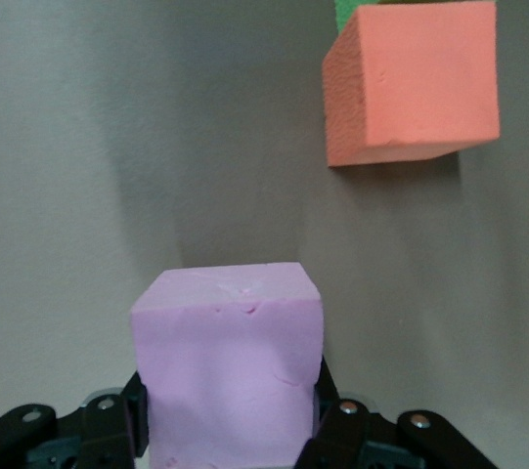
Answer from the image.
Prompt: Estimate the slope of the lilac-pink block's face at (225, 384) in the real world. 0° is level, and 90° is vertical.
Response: 6 degrees

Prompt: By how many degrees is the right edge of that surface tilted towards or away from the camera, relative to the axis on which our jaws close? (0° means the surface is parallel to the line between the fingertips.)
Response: away by 3 degrees

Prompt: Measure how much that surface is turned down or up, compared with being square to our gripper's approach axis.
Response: down by 3 degrees

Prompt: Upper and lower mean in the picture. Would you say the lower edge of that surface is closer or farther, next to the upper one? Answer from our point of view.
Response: farther

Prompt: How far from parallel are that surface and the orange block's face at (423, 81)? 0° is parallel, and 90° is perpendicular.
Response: 5 degrees

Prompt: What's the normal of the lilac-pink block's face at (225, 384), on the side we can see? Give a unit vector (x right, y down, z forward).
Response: (0.06, 0.12, -0.99)

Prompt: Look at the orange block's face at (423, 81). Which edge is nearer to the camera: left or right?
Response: left

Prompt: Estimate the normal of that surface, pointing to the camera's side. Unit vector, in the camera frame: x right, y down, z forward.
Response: (0.11, 0.06, -0.99)

